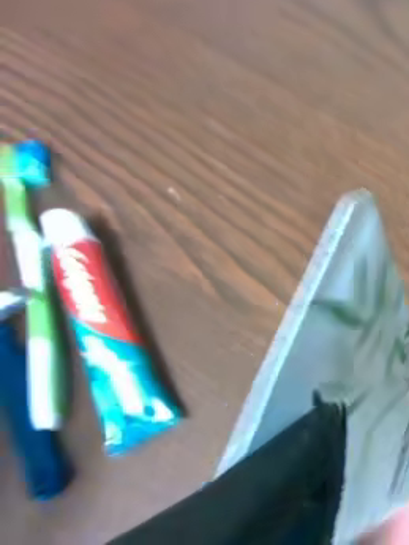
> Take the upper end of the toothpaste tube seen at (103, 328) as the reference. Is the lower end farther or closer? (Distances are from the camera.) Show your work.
Ends: lower (142, 444); upper (62, 208)
Axis, upper to lower (right, down, forward): x=0.31, y=0.85, z=-0.43
Result: Closer
